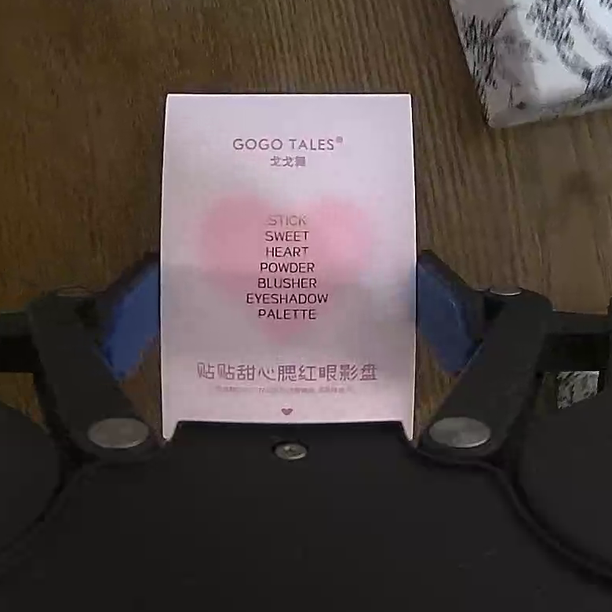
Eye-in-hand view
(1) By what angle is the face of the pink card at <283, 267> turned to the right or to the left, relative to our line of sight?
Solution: To the right by 3 deg.
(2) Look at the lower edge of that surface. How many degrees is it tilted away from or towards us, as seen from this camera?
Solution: Away from us by 1 deg.
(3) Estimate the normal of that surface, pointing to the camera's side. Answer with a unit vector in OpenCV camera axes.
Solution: [0.09, 0.09, -0.99]
